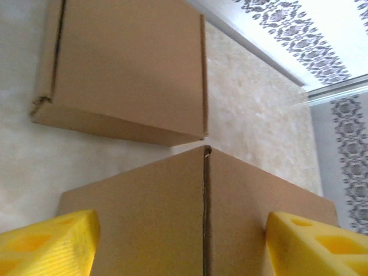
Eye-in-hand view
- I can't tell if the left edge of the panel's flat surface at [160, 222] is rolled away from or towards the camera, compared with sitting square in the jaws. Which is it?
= away
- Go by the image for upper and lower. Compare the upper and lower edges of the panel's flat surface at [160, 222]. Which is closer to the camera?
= lower
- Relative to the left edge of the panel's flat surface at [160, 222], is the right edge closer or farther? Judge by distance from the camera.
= closer
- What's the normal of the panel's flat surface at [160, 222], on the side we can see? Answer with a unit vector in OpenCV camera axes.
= (-0.68, -0.37, -0.64)
